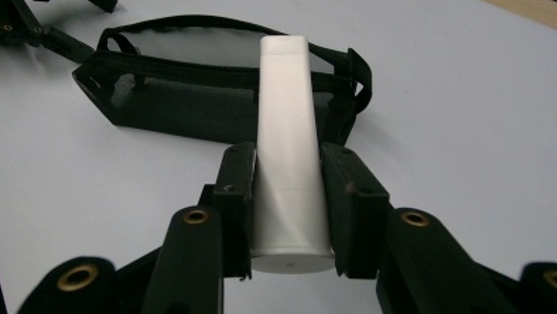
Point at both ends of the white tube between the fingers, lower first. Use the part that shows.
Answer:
<291, 273> and <286, 36>
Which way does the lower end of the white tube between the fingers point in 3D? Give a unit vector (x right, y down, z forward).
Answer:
[0.00, 0.90, -0.44]
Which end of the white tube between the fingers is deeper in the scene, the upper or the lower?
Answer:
upper
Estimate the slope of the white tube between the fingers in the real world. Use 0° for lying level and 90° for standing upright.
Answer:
6 deg
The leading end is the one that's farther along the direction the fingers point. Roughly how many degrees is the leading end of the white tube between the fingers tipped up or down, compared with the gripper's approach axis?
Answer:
up by 43 deg
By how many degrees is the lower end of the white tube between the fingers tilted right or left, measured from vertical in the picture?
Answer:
right by 1 deg
